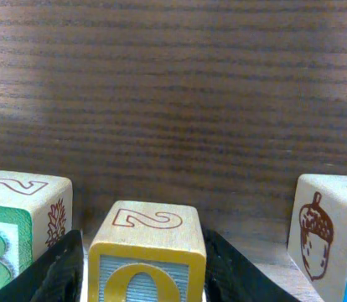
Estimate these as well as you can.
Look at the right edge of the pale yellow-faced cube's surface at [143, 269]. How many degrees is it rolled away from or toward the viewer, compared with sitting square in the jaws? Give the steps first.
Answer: Normal (right, down, forward): x=0.03, y=0.15, z=-0.99
Line between the fingertips: x=0.99, y=0.01, z=0.12
Result: toward the viewer by 5°
